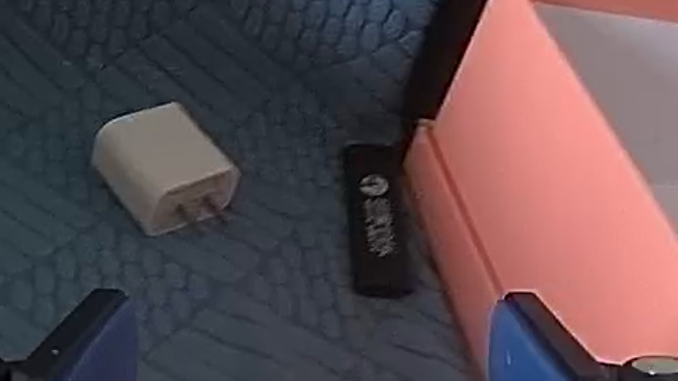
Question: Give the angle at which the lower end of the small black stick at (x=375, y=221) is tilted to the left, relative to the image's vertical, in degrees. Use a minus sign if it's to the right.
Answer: -6

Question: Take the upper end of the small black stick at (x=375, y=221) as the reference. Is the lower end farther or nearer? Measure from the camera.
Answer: Nearer.

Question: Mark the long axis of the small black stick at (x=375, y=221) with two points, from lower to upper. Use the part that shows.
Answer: (x=383, y=301) and (x=368, y=141)

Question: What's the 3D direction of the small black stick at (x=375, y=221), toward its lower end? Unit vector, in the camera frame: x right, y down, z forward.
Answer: [0.05, 0.71, -0.70]

